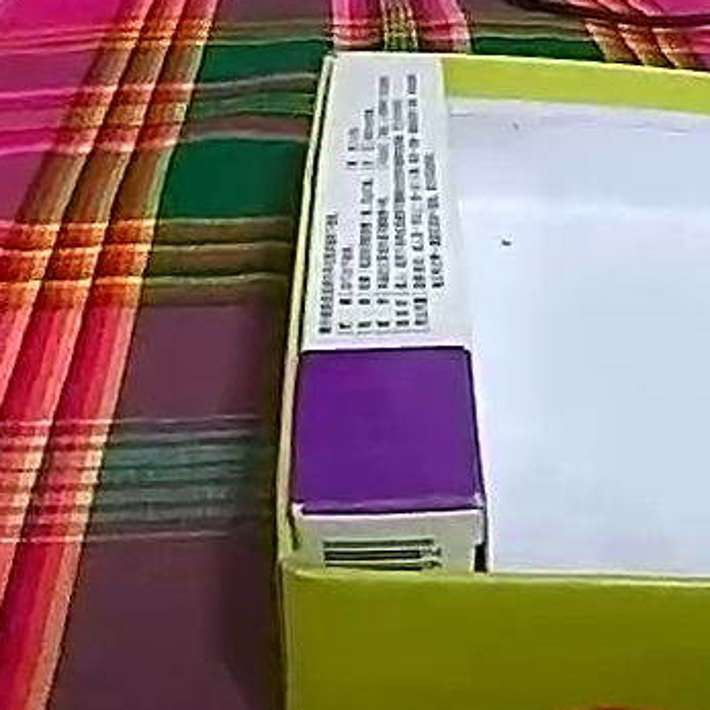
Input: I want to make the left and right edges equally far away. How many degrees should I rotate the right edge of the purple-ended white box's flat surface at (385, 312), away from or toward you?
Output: Turn it 2° toward me
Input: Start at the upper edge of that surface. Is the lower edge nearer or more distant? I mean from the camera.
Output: Nearer
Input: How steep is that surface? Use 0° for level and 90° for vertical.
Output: 0°
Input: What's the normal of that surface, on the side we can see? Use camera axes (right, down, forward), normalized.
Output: x=0.00, y=-0.82, z=-0.57
